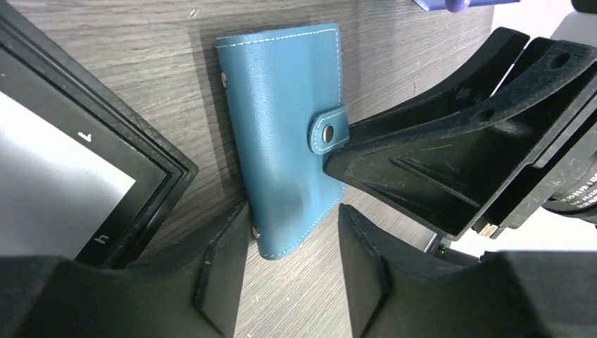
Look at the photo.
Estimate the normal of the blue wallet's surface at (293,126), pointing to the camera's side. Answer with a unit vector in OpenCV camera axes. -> (0.77, 0.21, -0.60)
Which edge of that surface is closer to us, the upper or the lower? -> upper
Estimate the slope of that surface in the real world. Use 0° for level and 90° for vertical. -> 1°
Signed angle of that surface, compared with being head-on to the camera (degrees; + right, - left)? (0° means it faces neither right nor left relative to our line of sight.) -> 50
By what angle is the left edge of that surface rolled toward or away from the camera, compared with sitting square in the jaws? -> 50° toward
